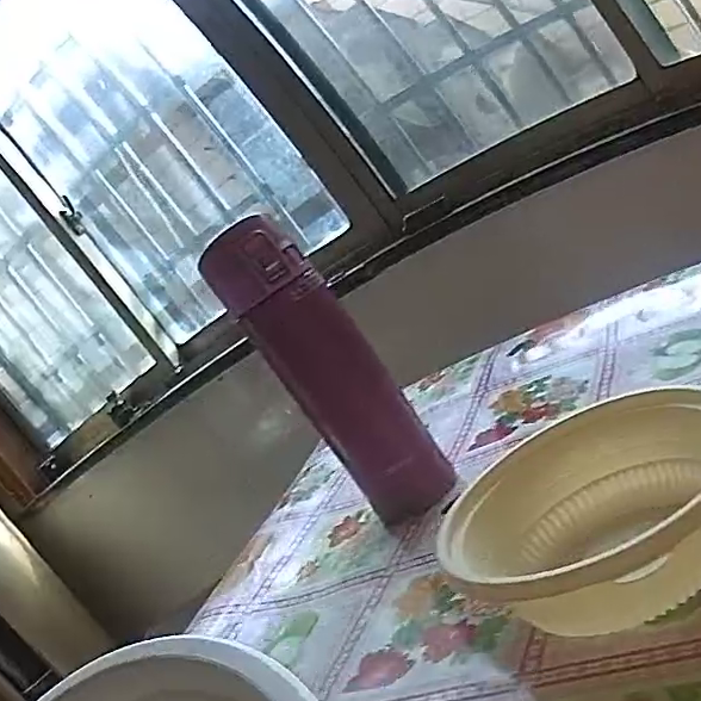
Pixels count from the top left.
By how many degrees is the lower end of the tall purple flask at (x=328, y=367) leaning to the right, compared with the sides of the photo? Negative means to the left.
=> 35
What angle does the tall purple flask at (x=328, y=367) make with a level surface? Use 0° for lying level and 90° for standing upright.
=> 89°.
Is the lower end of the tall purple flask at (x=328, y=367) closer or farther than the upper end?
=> Farther.
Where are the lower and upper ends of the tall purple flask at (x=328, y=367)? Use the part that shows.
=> (x=425, y=511) and (x=228, y=228)
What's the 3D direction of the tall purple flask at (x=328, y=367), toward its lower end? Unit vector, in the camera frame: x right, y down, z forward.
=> x=0.54, y=0.83, z=0.15
